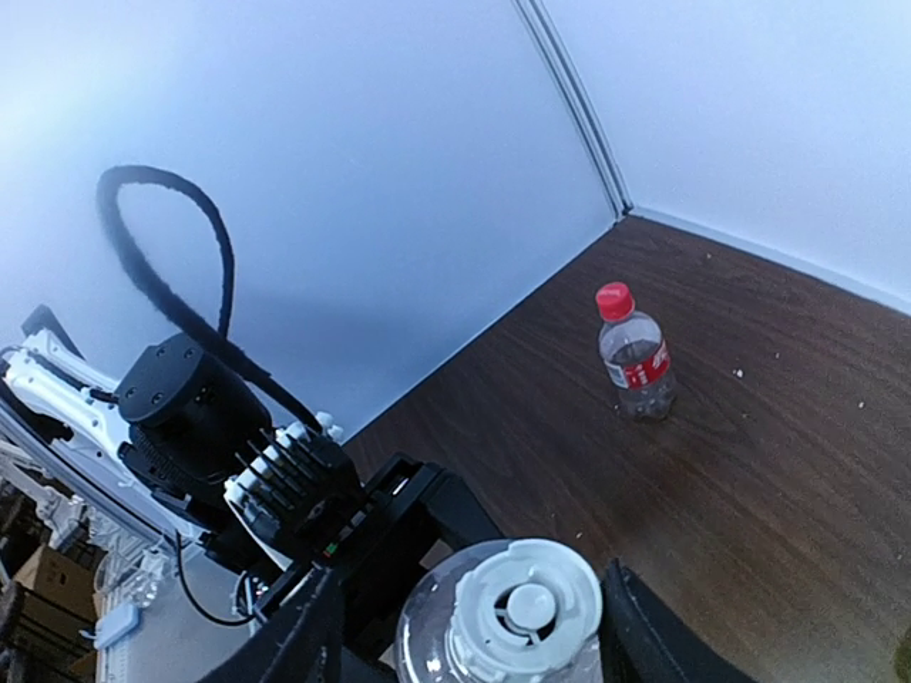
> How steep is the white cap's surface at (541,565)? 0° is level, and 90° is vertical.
34°
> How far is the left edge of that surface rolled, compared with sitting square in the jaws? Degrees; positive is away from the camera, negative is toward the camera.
-1
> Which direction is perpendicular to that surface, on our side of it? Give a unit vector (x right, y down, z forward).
x=-0.02, y=-0.51, z=-0.86
